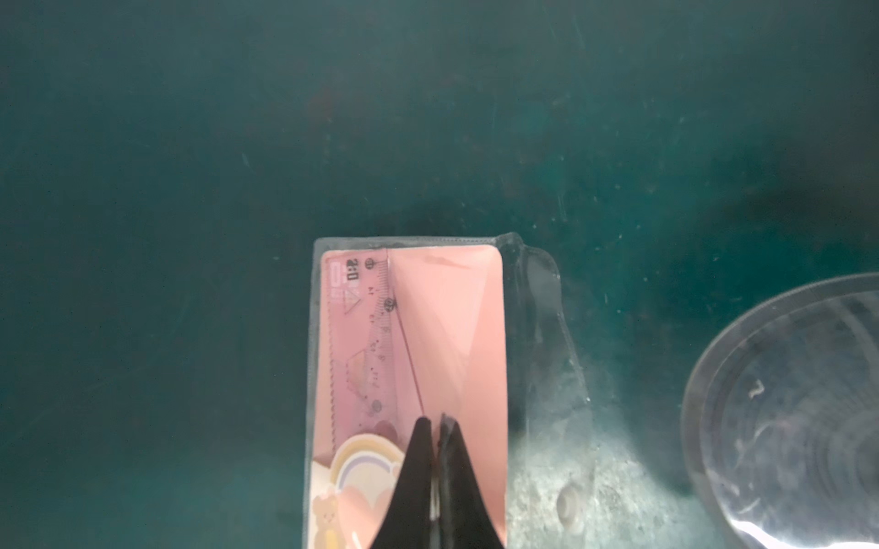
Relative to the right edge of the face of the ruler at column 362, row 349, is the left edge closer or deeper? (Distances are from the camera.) deeper
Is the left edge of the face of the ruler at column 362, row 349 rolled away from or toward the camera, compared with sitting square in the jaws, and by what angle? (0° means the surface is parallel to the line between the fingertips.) 10 deg away from the camera
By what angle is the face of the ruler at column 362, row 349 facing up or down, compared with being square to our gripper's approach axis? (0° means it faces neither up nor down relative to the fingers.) 38 deg up
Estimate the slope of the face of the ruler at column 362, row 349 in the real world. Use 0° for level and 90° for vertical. 9 deg
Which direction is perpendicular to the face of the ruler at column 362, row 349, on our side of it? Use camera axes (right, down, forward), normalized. [-0.16, -0.17, -0.97]
